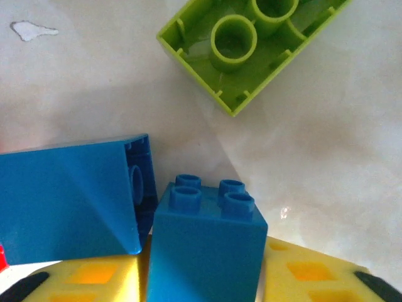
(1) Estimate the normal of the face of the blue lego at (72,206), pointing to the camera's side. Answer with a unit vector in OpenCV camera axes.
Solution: x=0.02, y=0.13, z=-0.99
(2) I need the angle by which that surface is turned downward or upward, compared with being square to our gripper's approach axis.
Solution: 18 degrees up
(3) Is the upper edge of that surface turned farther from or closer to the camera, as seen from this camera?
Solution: Closer
